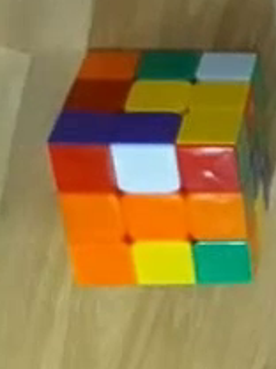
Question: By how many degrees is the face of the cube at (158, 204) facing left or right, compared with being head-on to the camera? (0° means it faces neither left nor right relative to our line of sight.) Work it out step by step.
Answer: Normal (right, down, forward): [-0.20, 0.60, -0.78]
Result: 14 deg left

